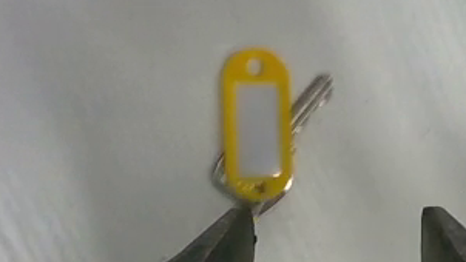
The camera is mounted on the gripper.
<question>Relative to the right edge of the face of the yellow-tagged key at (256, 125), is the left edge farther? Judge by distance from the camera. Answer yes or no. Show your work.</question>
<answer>Normal (right, down, forward): x=0.22, y=-0.01, z=-0.98
Result: No</answer>
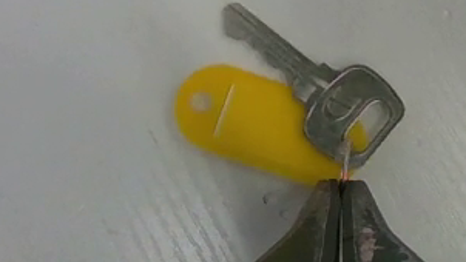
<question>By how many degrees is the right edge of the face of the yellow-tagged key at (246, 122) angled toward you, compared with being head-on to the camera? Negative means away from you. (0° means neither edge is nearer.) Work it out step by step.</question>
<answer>Normal (right, down, forward): x=-0.14, y=-0.05, z=-0.99
Result: 7</answer>
